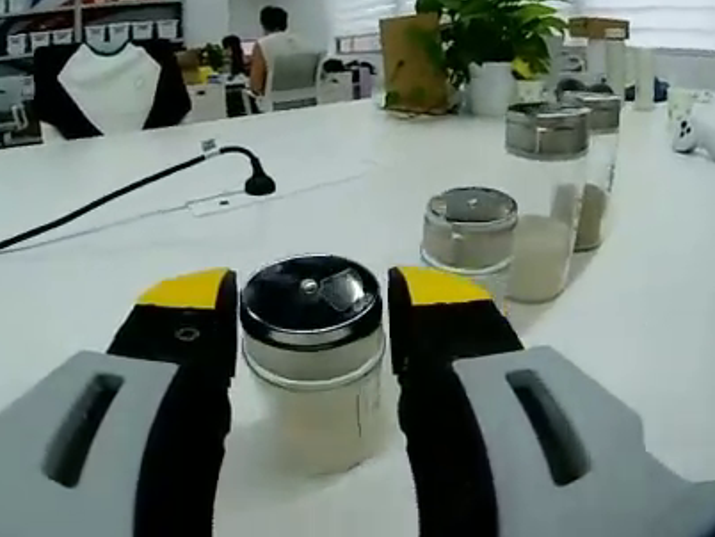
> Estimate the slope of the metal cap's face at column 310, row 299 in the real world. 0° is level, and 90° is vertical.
10 degrees
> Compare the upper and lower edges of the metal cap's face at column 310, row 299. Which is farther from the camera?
upper
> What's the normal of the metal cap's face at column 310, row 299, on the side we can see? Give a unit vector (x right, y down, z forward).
x=-0.03, y=-0.74, z=-0.67
